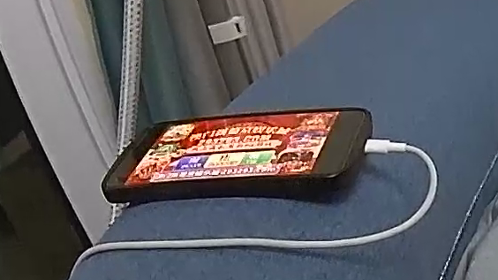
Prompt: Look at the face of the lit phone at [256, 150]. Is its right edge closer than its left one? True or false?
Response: true

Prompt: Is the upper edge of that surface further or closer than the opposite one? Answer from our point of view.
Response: further

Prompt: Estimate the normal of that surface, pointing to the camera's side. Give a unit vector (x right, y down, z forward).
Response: x=-0.24, y=-0.85, z=-0.47

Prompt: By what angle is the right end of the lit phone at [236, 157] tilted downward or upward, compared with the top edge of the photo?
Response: 6 degrees up

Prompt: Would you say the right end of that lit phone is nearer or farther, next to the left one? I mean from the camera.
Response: nearer

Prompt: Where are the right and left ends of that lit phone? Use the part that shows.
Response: [373, 145] and [101, 175]

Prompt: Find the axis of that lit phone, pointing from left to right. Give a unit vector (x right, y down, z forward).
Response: x=0.94, y=-0.08, z=-0.34

